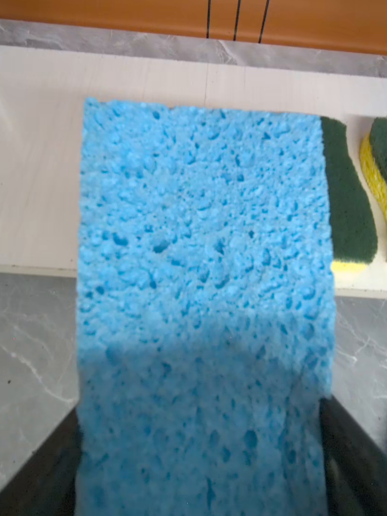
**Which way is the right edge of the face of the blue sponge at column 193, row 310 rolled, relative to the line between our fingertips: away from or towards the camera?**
away from the camera

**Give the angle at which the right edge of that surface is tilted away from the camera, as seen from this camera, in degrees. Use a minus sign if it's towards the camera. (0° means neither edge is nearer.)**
8

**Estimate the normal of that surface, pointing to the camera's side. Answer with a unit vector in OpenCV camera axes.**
[0.13, -0.15, -0.98]

